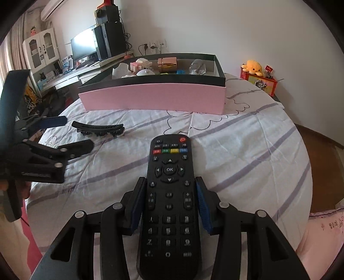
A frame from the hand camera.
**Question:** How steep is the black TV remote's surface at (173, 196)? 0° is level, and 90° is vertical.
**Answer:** 2 degrees

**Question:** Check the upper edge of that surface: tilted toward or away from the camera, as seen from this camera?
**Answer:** away

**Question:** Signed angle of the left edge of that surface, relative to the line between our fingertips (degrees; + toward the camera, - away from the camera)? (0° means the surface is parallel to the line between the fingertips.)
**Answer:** -5

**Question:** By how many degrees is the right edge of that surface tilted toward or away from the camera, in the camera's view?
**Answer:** toward by 3 degrees

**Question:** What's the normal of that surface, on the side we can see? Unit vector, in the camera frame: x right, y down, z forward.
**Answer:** (-0.06, -0.73, -0.68)

